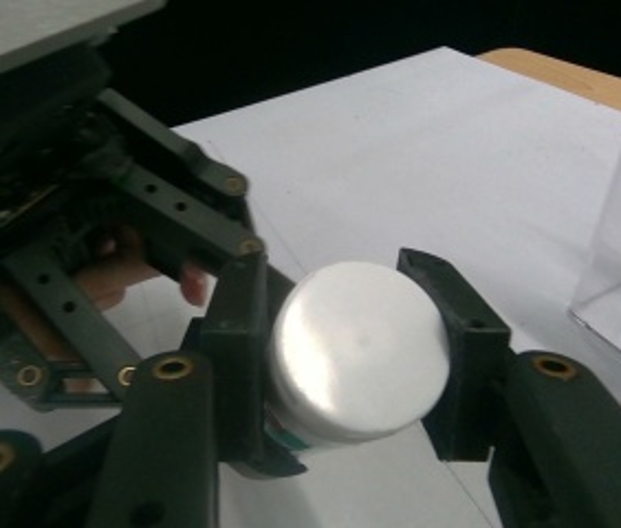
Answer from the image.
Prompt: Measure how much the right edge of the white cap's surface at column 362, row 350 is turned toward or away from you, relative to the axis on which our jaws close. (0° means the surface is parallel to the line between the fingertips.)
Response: 5 degrees away

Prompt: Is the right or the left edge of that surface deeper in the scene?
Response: right

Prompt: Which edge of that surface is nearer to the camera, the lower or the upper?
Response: lower

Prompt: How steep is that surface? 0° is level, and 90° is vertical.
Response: 24 degrees

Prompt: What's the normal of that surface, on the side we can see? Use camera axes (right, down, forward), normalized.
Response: (0.13, -0.49, -0.86)

